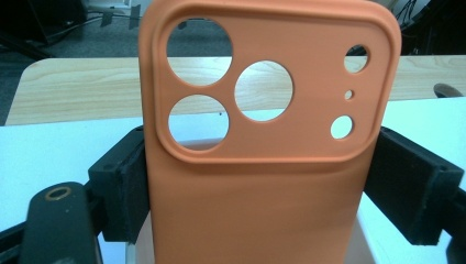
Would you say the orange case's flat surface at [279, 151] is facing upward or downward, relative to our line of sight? down
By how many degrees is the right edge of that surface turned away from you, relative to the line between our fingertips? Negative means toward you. 6
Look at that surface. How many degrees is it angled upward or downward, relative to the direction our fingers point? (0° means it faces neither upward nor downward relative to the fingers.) 2 deg down
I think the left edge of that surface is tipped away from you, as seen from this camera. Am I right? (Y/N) N
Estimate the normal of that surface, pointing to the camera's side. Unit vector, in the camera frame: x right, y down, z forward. (0.10, 0.33, -0.94)
